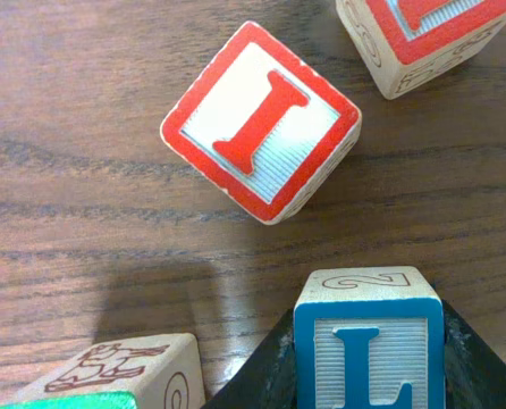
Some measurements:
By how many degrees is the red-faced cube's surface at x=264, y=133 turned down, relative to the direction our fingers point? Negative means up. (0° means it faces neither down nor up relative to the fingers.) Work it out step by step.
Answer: Normal (right, down, forward): [-0.24, 0.03, -0.97]
Fingers: [0.26, -0.42, 0.87]
Result: -23
